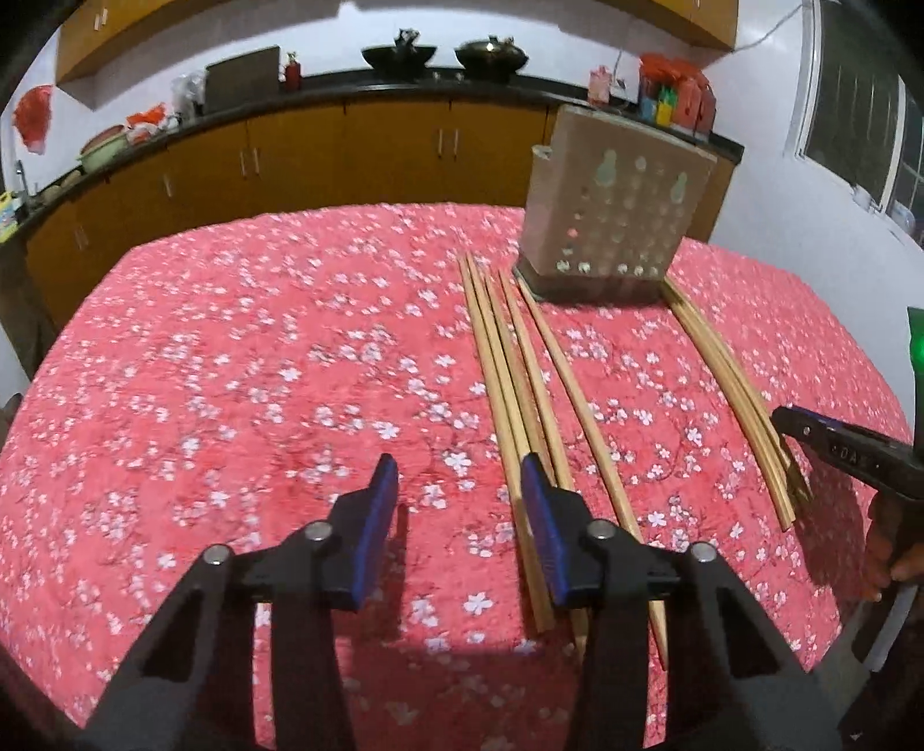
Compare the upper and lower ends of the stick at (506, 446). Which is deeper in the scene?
Upper.
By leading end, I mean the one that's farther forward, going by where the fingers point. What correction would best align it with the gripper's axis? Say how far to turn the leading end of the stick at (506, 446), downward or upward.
Turn it down by 33 deg.
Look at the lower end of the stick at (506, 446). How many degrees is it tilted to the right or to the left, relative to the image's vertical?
Right by 12 deg.
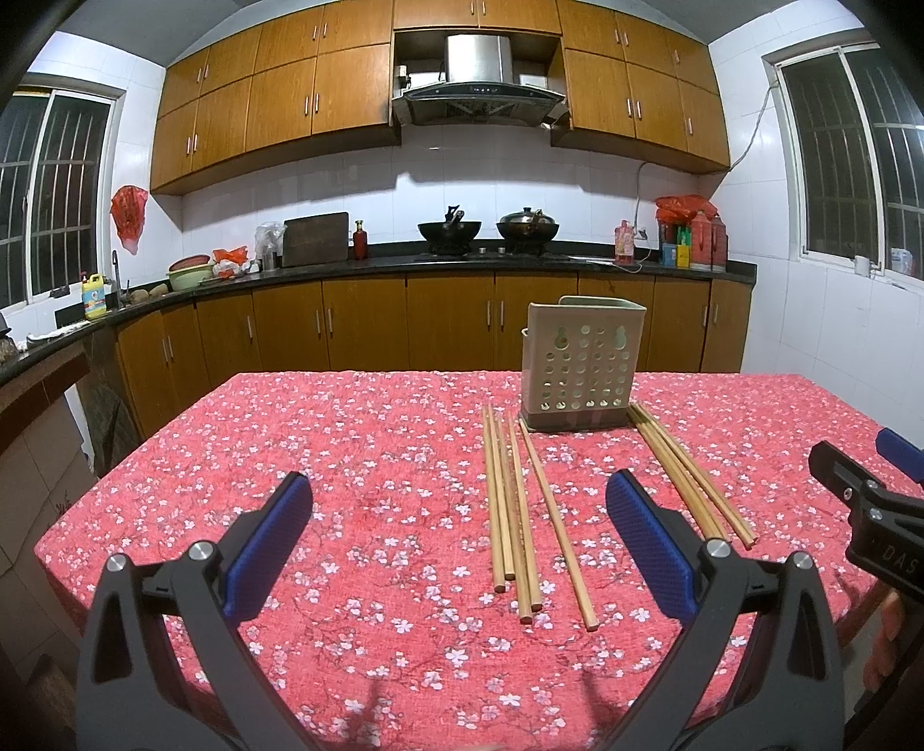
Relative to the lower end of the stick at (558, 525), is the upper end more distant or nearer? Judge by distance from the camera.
More distant.
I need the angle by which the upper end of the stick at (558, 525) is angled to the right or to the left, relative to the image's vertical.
Left by 19 deg.
